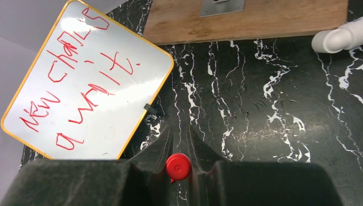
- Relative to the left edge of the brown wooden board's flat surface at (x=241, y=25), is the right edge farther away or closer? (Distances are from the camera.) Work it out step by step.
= Normal (right, down, forward): x=-0.47, y=-0.26, z=-0.84
Result: Closer.
